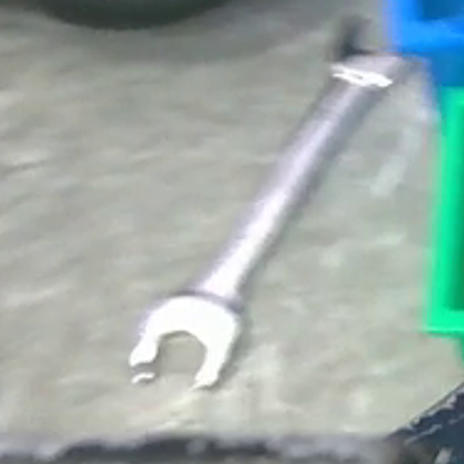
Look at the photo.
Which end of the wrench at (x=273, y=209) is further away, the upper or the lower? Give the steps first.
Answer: Ends: upper (x=383, y=42); lower (x=154, y=392)
Axis, lower to upper (right, down, forward): x=0.50, y=-0.82, z=0.26
Result: Upper
